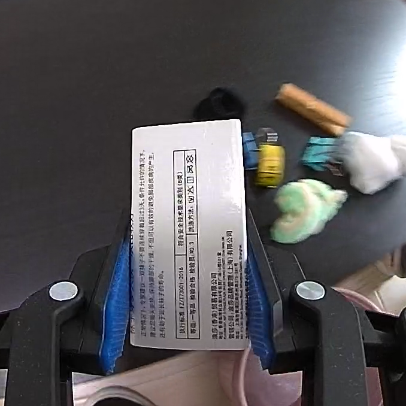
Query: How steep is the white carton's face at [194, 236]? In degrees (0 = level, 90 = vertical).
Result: 23 deg
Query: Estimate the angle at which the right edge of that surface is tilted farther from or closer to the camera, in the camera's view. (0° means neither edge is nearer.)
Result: closer by 7 deg
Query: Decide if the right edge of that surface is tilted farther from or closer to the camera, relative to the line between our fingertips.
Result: closer
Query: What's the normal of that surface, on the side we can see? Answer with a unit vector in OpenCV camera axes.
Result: x=-0.11, y=-0.09, z=-0.99
